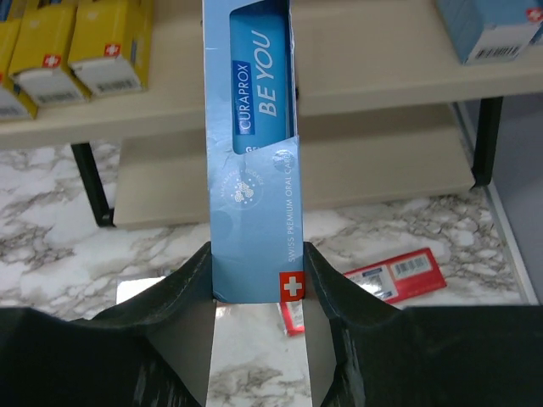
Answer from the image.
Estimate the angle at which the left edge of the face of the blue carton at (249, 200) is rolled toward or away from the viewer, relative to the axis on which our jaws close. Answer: 1 deg toward.
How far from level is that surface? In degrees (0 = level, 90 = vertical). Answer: 17 deg.
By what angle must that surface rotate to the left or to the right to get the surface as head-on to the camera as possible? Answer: Turn it 3 deg right.
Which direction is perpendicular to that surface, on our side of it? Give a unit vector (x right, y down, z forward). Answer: x=0.00, y=-0.08, z=-1.00
